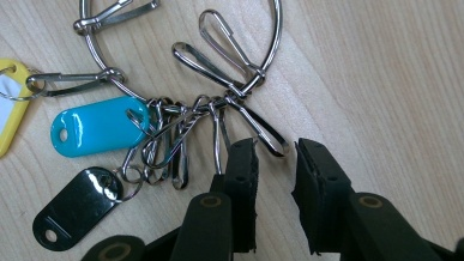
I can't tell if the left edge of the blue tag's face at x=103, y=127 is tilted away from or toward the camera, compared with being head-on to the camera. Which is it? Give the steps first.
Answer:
Normal (right, down, forward): x=-0.13, y=0.03, z=-0.99
Result: away from the camera
